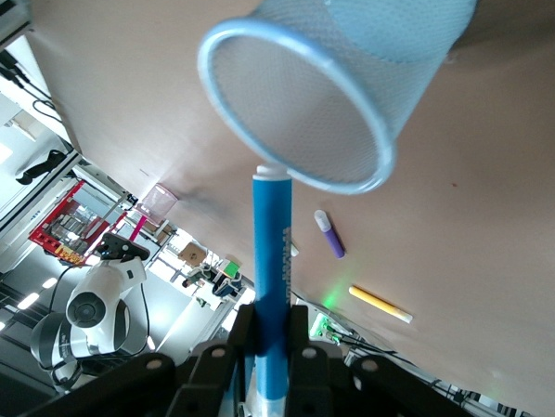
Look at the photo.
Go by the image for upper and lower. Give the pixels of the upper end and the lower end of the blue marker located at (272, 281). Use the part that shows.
(272, 163) and (272, 416)
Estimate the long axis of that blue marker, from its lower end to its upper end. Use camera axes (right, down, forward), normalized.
x=0.00, y=-0.96, z=-0.29
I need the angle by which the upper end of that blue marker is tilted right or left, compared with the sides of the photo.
0°
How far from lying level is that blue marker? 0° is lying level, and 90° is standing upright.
42°
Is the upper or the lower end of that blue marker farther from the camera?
The lower end
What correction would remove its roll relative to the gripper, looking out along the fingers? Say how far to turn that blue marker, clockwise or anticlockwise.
Turn it 2° anticlockwise
